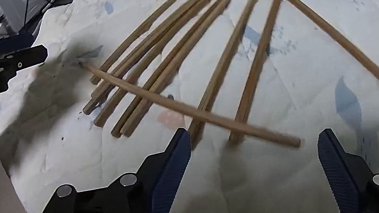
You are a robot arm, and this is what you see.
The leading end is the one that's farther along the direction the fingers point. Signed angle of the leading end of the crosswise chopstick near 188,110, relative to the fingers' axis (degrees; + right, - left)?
-70
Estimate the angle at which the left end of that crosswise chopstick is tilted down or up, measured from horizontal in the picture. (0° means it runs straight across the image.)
up by 20°
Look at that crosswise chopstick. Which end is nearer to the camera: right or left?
right
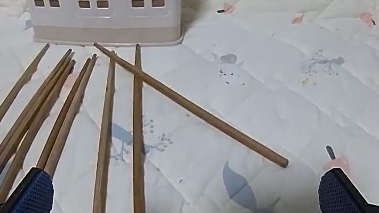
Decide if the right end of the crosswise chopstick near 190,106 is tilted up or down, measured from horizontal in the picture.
down
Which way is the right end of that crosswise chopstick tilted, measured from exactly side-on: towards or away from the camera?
towards
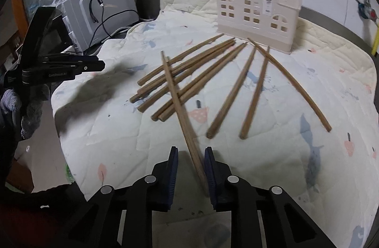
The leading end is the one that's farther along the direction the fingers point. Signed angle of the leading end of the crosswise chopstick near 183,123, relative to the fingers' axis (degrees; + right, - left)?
-20
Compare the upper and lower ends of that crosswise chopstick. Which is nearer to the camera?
lower
